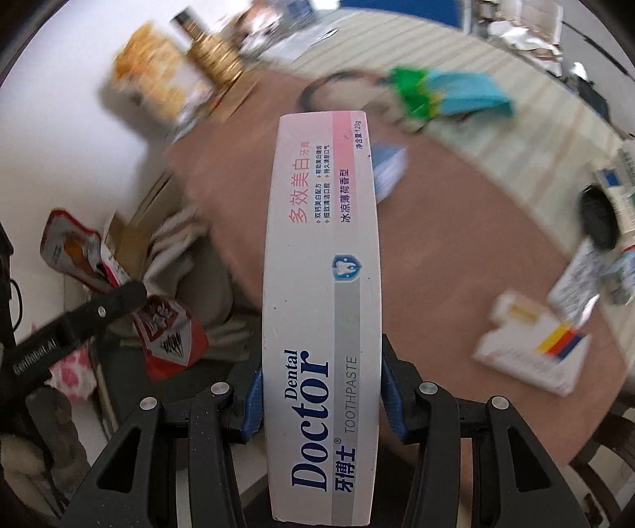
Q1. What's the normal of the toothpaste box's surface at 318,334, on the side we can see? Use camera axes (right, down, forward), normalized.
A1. x=-0.08, y=-0.25, z=-0.97

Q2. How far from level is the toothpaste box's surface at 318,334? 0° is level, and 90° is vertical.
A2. 15 degrees

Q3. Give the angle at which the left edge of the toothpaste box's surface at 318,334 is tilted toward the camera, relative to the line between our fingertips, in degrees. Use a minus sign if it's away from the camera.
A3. -3

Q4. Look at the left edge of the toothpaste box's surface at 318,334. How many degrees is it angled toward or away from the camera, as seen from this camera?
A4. away from the camera by 4 degrees

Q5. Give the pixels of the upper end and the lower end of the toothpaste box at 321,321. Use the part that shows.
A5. 317,110 and 327,527

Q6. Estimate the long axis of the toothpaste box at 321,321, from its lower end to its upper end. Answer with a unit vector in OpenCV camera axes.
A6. x=-0.02, y=-0.97, z=0.25

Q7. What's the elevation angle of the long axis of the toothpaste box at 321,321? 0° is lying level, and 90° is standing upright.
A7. 1 degree

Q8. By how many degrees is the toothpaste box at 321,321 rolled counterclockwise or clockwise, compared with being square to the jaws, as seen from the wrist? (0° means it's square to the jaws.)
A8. counterclockwise by 2 degrees

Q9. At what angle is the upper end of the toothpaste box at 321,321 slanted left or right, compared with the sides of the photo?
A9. left by 1 degree

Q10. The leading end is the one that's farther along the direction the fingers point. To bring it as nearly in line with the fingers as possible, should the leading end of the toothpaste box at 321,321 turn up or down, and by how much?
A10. turn it down by 64 degrees

